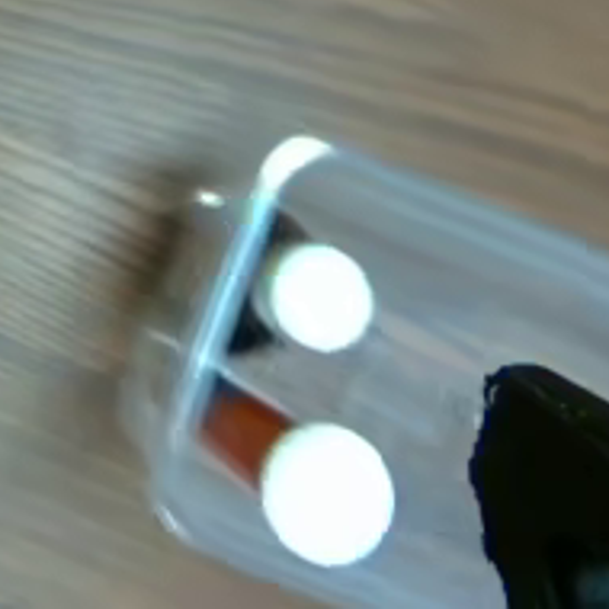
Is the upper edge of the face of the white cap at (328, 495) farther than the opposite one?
Nope

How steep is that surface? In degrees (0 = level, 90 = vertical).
5 deg

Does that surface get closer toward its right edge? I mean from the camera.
Nope

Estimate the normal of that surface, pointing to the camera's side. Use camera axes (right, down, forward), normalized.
(0.33, 0.13, -0.93)

